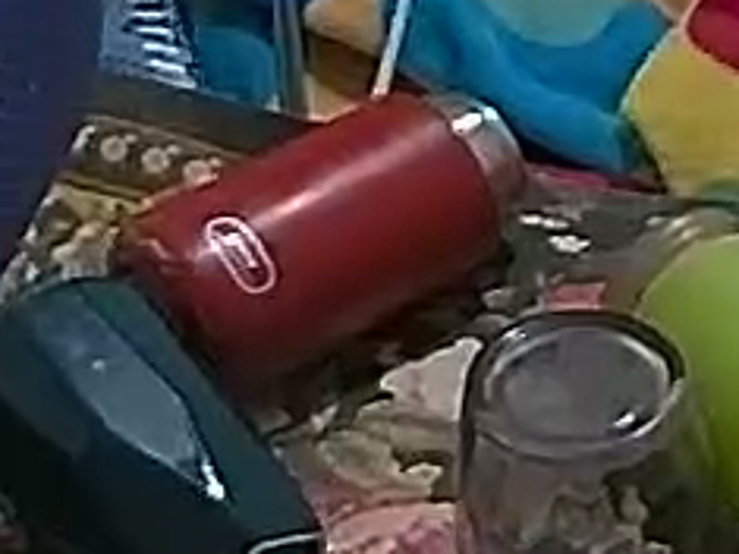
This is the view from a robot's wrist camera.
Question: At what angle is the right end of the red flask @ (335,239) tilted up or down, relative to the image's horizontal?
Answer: up by 27°

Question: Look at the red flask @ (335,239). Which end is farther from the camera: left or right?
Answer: the right end

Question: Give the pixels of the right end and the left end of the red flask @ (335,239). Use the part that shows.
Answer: (518,142) and (151,332)

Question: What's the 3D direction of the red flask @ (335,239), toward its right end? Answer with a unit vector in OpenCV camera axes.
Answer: x=0.76, y=-0.44, z=0.47

